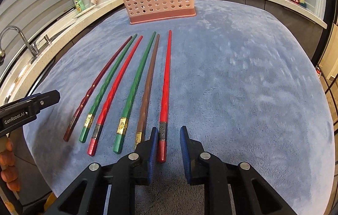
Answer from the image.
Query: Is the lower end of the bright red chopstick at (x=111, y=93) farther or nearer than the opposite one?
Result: Nearer
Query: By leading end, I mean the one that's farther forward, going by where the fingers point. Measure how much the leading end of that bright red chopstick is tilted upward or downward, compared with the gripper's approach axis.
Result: 41° up
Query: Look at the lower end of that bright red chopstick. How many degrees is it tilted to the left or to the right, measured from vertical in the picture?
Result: 23° left
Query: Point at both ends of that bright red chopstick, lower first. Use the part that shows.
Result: (x=90, y=155) and (x=142, y=35)
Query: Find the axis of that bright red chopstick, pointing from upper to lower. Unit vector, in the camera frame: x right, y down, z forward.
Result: (-0.13, 0.85, -0.51)
